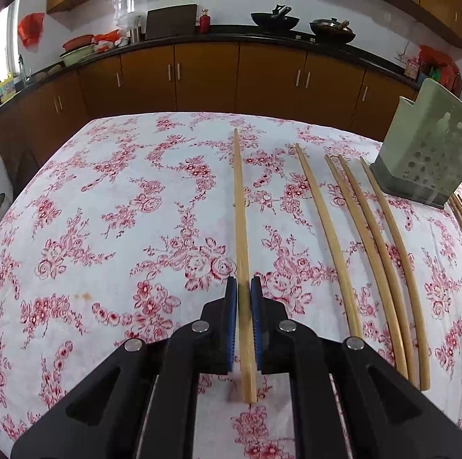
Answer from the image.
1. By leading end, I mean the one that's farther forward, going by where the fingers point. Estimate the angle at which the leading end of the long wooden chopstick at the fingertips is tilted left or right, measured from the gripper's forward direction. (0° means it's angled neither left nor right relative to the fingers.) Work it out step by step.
Ends: upper x=236, y=128; lower x=249, y=404
Axis, lower to upper (right, down, forward): (-0.01, -0.78, 0.63)
Fingers: (0.05, -0.26, 0.96)
Result: Left by 3 deg
